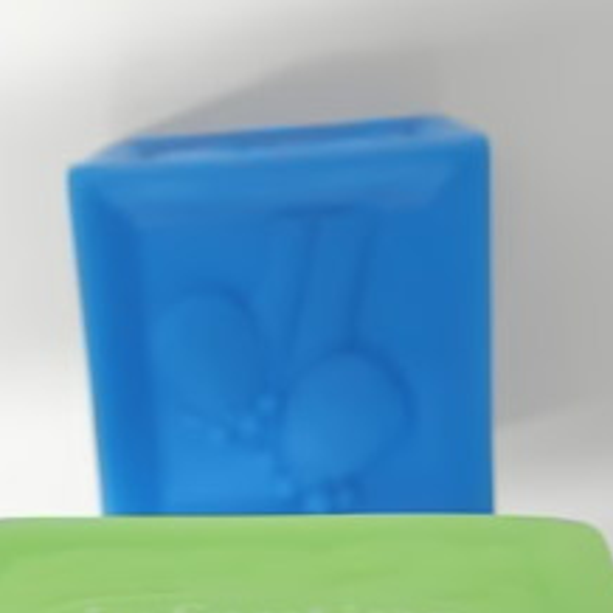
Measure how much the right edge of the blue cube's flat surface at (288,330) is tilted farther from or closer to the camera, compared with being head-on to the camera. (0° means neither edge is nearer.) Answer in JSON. {"direction": "none", "degrees": 0}
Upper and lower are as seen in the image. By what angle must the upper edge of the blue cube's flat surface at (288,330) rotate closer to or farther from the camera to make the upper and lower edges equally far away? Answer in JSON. {"turn": "farther", "degrees": 12}
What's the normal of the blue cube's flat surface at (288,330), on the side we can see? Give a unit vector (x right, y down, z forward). (0.02, 0.19, -0.98)
